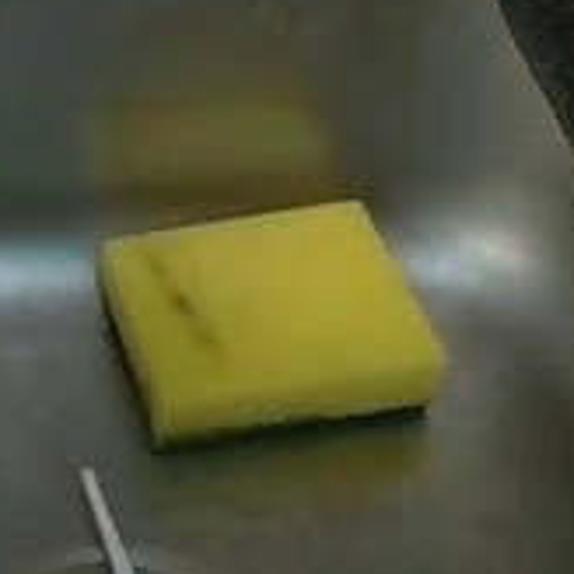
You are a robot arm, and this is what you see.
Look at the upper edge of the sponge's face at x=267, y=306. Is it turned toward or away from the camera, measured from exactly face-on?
away
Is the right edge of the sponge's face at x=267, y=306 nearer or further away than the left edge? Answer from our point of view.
further away
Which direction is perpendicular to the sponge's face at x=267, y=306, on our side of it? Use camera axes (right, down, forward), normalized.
(0.19, -0.59, -0.78)
